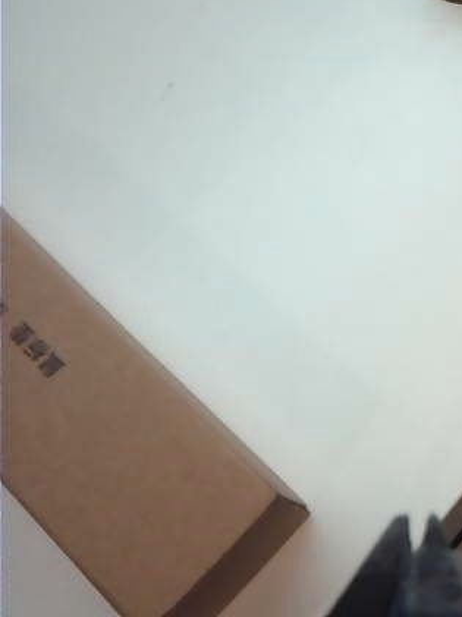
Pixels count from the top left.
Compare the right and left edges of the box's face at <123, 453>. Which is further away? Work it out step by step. Normal (right, down, forward): x=-0.27, y=-0.34, z=-0.90
Result: The left edge
